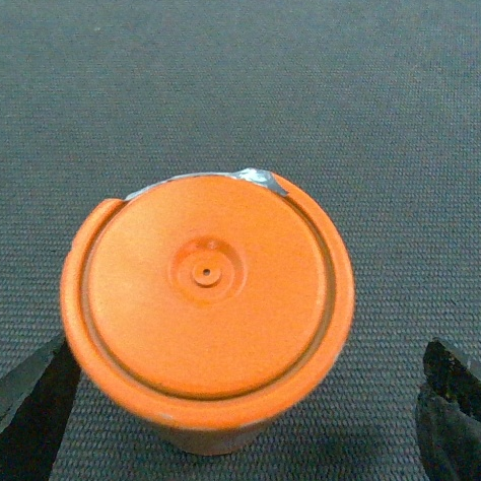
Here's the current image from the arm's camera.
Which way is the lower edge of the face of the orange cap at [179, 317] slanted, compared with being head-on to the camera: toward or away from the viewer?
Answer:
Toward.
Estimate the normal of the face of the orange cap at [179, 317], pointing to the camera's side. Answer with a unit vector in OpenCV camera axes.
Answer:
[0.05, -0.38, -0.92]
